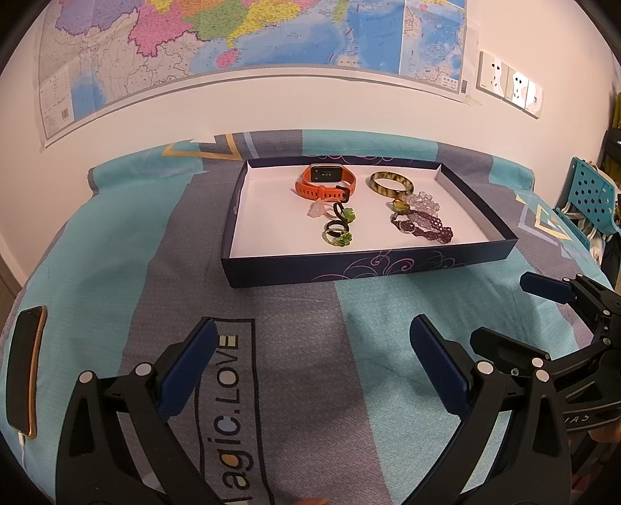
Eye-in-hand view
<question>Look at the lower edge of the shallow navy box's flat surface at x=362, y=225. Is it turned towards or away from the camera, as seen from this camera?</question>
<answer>Towards</answer>
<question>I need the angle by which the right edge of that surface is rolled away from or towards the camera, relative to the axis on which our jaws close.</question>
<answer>1° away</answer>
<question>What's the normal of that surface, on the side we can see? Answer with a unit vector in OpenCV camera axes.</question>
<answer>(0.03, -0.71, -0.71)</answer>
